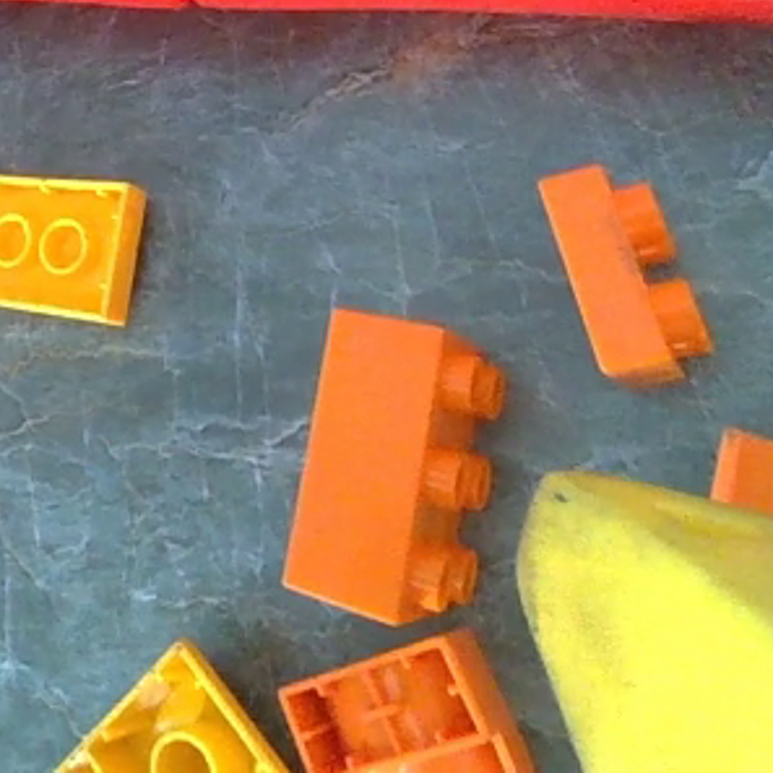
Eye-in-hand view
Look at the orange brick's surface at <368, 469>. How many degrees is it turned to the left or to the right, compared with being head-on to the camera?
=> 17 degrees left
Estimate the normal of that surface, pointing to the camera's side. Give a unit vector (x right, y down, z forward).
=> x=-0.28, y=-0.08, z=-0.96
